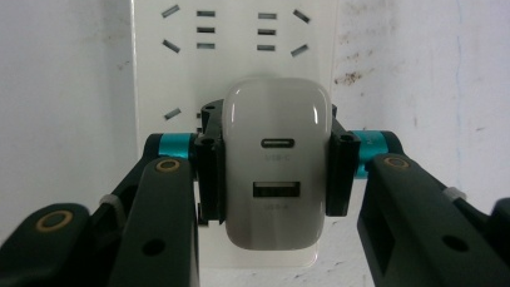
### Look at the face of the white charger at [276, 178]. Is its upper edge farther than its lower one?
no

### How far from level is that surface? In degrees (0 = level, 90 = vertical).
2°

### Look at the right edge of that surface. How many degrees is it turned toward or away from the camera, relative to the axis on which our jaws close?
0°

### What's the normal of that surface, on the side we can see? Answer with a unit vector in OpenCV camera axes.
[0.04, 0.21, -0.98]

